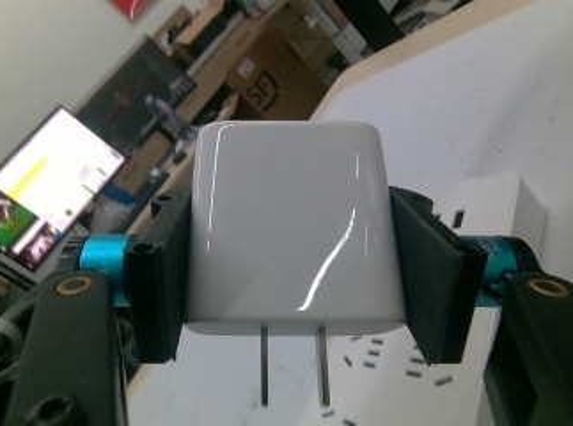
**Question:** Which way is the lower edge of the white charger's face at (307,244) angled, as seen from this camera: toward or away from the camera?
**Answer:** toward the camera

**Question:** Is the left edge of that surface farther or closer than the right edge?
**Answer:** closer

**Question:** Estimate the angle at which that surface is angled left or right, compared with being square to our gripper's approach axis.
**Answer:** right by 1°

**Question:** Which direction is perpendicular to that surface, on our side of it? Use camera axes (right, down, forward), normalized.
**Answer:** [0.10, -0.34, -0.94]

